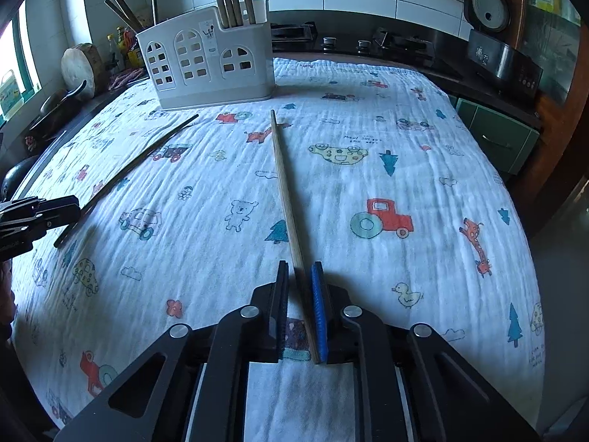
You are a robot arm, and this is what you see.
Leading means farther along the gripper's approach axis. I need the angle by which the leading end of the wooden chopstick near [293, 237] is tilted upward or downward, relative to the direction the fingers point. 37° upward
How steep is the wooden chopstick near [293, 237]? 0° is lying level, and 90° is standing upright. 1°
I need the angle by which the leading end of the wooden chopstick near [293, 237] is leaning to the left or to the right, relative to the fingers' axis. 12° to the left
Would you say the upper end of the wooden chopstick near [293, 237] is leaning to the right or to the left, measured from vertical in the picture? to the left
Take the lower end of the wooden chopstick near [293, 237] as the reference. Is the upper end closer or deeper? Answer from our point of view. deeper
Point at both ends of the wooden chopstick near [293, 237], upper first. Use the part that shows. [270, 110] and [318, 363]
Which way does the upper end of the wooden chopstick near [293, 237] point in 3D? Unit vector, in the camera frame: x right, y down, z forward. [-0.16, -0.80, 0.58]
